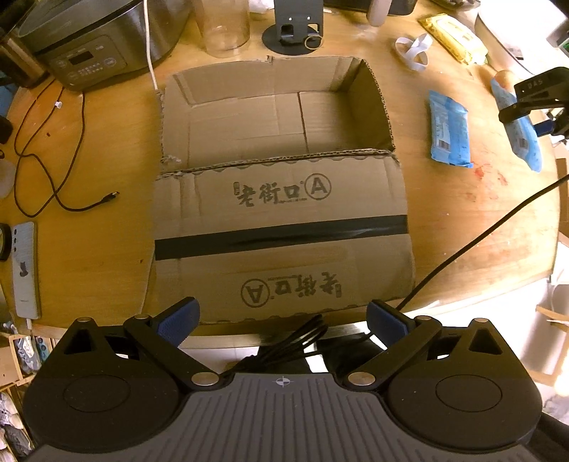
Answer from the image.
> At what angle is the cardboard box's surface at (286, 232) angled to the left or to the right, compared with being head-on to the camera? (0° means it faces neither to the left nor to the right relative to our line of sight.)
to the right by 3 degrees
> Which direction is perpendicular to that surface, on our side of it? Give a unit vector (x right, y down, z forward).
(0.05, -0.12, -0.99)
